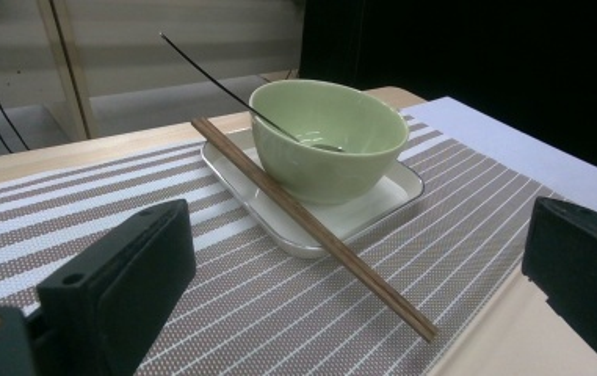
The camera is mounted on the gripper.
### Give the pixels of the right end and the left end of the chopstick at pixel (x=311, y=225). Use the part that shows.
(x=434, y=337) and (x=194, y=118)

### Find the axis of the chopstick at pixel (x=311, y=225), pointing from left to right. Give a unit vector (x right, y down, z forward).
[0.64, 0.54, -0.54]

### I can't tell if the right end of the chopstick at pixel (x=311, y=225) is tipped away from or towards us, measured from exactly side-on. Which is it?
Towards

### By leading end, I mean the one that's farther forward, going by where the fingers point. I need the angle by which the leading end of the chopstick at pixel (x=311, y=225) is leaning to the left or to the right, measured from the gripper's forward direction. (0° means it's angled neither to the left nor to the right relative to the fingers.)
47° left

